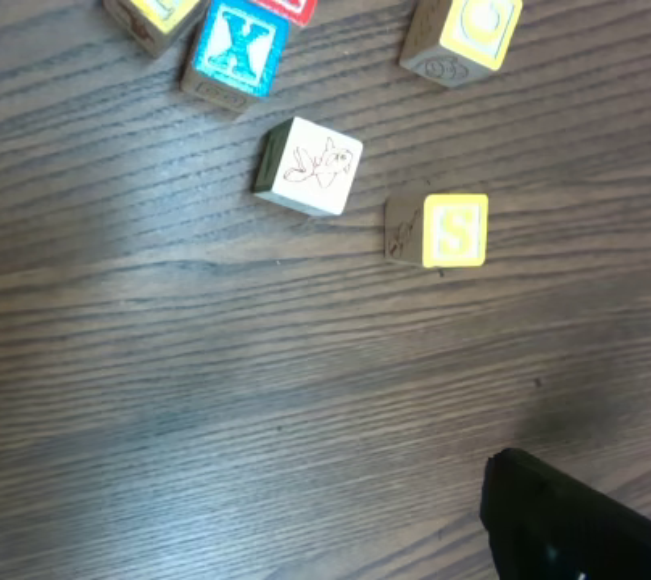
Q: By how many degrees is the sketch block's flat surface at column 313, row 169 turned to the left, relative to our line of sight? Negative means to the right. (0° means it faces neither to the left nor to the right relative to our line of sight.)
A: -22
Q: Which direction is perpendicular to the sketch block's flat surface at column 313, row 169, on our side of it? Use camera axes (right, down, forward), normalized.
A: [0.40, 0.15, -0.91]
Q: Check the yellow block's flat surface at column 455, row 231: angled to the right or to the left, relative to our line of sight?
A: right
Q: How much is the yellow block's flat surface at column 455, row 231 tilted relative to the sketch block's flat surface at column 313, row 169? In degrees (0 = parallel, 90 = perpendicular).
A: 1 degree
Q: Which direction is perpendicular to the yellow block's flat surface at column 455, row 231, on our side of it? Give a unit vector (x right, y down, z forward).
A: [0.41, 0.13, -0.90]
